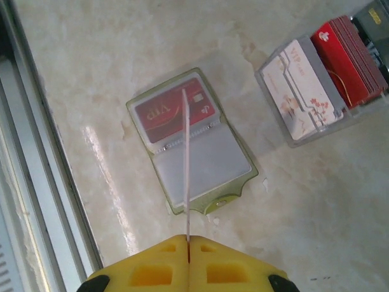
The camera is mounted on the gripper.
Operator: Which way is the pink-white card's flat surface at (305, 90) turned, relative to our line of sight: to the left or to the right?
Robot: to the left
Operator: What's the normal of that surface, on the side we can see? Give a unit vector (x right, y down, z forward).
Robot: x=-0.82, y=0.22, z=-0.52
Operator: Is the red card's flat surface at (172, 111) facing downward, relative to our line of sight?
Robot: no
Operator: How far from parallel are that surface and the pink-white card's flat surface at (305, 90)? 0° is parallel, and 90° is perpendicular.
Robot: 59°
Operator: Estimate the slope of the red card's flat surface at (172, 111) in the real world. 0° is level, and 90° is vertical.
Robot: 3°
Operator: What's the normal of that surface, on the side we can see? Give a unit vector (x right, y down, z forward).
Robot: x=-0.08, y=-0.25, z=-0.97
